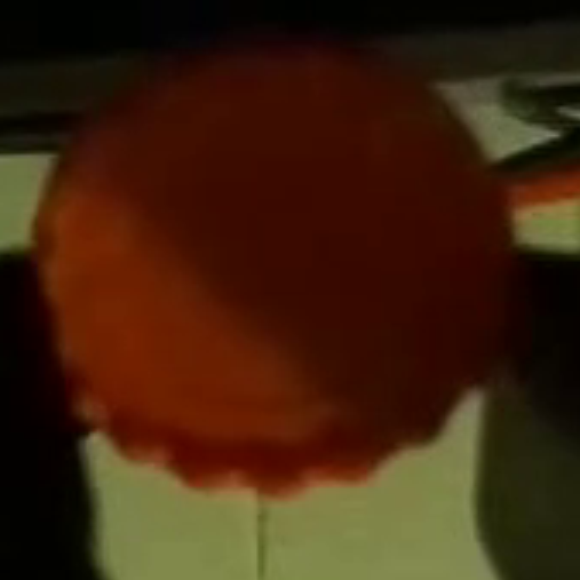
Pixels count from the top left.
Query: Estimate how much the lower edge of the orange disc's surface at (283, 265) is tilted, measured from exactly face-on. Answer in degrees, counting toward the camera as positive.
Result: 3
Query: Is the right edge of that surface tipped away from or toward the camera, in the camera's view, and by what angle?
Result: 8 deg away from the camera
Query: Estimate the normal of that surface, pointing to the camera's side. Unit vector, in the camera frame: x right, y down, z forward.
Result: (0.14, -0.04, -0.99)
